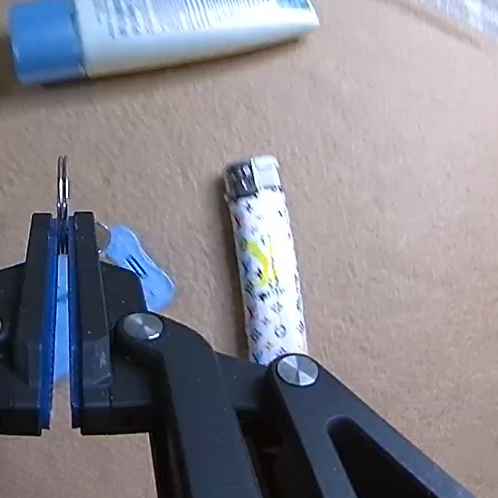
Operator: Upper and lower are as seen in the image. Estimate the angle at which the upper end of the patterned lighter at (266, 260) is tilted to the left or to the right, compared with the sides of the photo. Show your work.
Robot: Ends: upper (246, 159); lower (281, 361)
Result: 10° to the left
